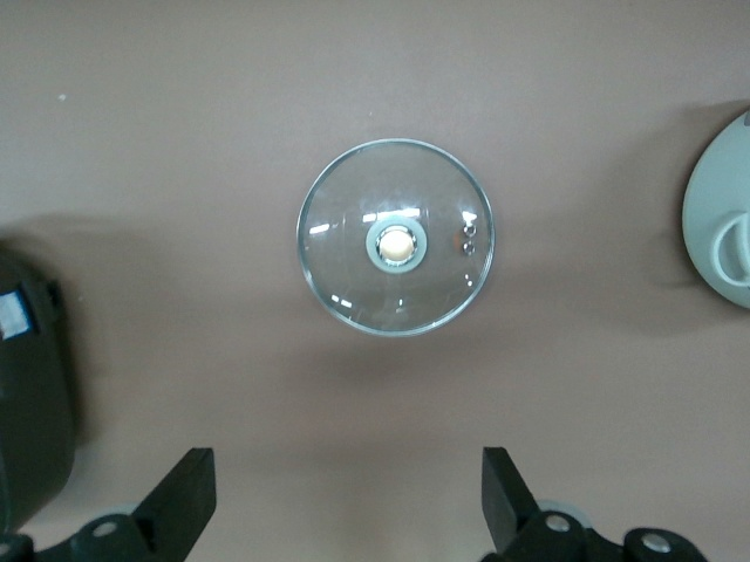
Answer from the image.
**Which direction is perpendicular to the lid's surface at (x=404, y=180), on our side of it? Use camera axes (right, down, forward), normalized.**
[-0.04, 0.19, -0.98]

